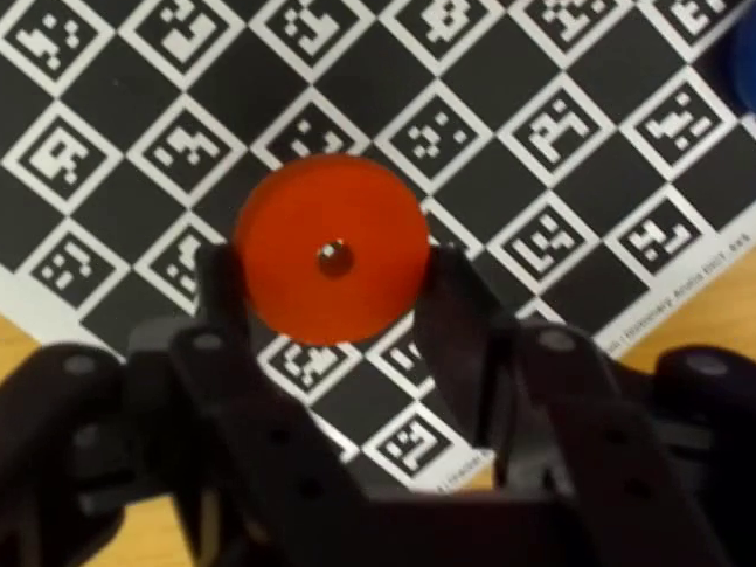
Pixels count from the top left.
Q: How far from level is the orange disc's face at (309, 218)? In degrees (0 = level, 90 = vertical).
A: 7°
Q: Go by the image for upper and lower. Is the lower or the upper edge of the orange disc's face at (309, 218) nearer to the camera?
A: the upper edge
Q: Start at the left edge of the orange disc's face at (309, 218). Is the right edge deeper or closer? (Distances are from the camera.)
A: deeper
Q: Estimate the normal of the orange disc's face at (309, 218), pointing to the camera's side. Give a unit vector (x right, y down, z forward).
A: x=0.21, y=0.35, z=-0.91
